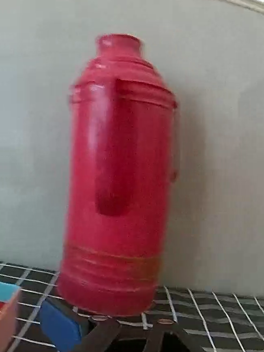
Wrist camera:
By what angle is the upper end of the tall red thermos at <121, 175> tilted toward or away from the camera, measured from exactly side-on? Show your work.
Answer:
Ends: upper <117, 33>; lower <101, 315>
Axis, lower to upper (right, down, forward): (0.09, -0.99, -0.08)
Result: Toward by 6 deg
